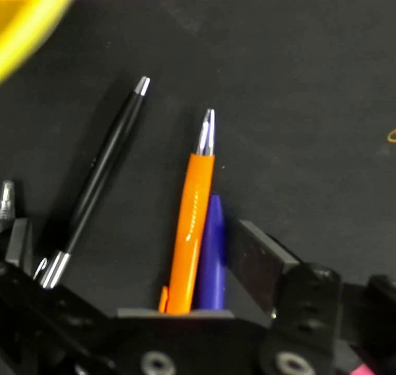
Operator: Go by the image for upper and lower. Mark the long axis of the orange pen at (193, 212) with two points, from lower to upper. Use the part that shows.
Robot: (177, 316) and (210, 109)
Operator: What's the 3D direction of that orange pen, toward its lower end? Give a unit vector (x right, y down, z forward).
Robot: [-0.14, 0.96, 0.25]
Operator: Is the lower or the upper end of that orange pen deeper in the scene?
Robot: lower
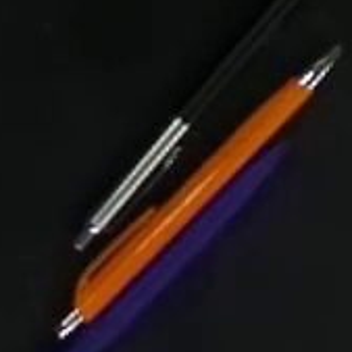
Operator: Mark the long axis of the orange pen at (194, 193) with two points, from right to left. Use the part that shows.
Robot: (341, 49) and (53, 332)
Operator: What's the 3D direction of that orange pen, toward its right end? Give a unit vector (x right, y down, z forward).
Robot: [0.70, -0.71, -0.11]
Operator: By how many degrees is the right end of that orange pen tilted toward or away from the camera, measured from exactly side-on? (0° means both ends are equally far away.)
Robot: 6 deg toward
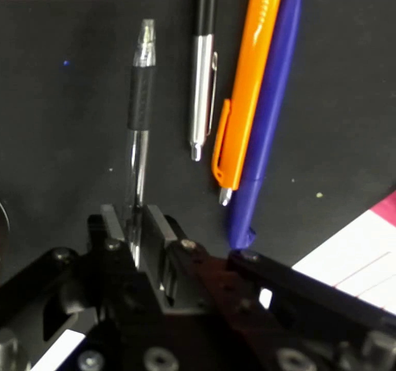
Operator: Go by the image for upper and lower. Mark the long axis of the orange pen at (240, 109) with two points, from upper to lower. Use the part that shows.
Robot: (266, 0) and (218, 203)
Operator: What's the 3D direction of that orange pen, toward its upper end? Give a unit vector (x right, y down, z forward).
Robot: [0.15, -0.84, -0.53]
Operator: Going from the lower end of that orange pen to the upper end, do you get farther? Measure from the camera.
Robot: no
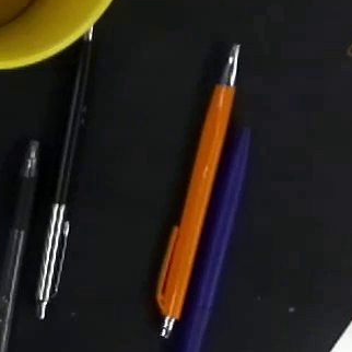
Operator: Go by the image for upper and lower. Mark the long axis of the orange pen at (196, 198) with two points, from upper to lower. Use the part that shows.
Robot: (237, 45) and (159, 336)
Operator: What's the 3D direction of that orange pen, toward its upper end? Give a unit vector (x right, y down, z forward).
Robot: [0.20, -0.97, -0.13]
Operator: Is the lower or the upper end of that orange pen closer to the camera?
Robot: upper
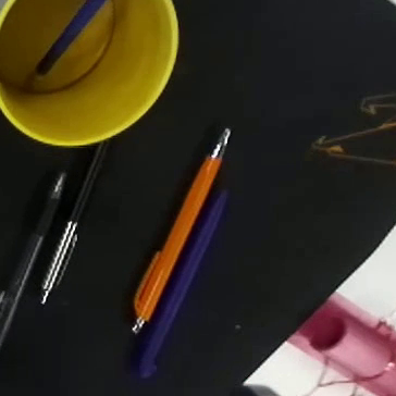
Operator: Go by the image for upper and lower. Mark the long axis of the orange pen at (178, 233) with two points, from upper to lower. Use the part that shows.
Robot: (230, 128) and (130, 330)
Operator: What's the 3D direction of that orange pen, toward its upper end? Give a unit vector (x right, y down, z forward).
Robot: [0.39, -0.90, -0.19]
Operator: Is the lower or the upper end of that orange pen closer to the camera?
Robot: upper
